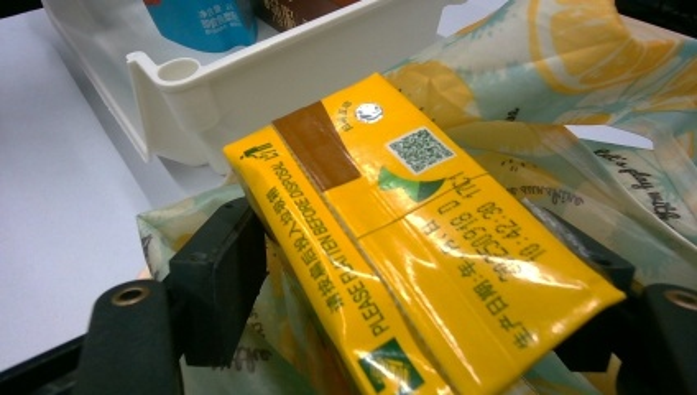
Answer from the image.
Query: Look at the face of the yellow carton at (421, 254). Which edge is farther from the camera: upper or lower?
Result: Upper.
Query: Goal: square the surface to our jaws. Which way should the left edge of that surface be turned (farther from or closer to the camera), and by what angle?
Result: Turn it closer to the camera by 4°.
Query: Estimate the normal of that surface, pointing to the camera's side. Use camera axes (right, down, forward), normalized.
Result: [-0.06, -0.52, -0.85]
